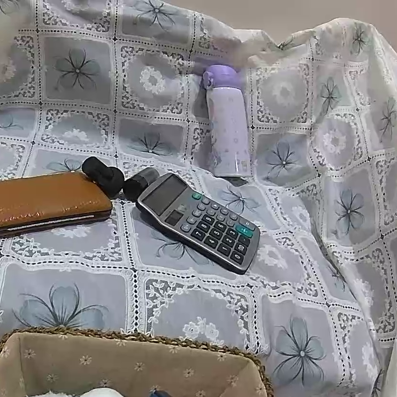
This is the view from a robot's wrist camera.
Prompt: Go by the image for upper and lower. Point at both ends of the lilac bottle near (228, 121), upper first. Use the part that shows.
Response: (221, 64) and (232, 178)

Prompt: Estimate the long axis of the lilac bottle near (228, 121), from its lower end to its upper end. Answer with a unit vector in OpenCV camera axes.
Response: [0.00, -1.00, -0.04]

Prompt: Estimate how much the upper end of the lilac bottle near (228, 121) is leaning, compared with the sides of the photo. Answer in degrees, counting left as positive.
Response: 5

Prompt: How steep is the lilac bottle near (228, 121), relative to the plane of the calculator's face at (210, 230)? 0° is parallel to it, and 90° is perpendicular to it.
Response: 56°

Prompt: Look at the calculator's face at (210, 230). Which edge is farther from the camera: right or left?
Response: right

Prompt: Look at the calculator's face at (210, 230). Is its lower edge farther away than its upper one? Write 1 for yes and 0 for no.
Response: 0

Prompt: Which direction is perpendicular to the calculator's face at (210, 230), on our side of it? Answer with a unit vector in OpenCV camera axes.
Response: [0.37, -0.81, -0.46]

